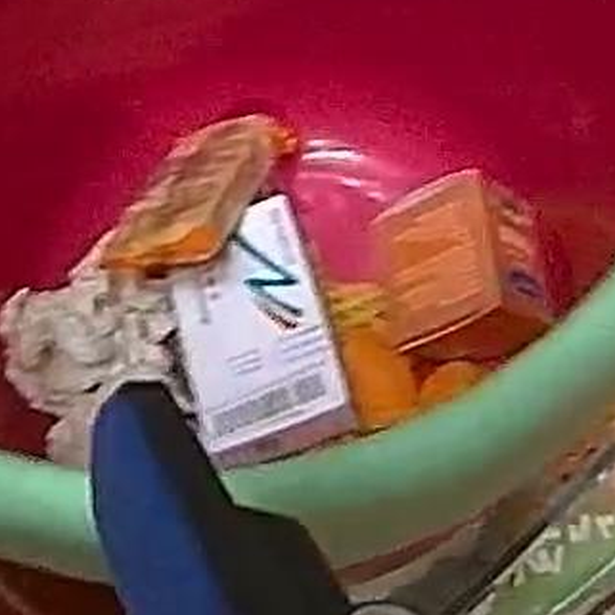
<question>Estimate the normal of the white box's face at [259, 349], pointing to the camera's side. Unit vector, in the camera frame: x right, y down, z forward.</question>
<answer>x=-0.24, y=-0.45, z=-0.86</answer>
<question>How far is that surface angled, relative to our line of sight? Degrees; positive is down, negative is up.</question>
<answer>-26</answer>
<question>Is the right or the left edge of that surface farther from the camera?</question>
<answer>the left edge</answer>
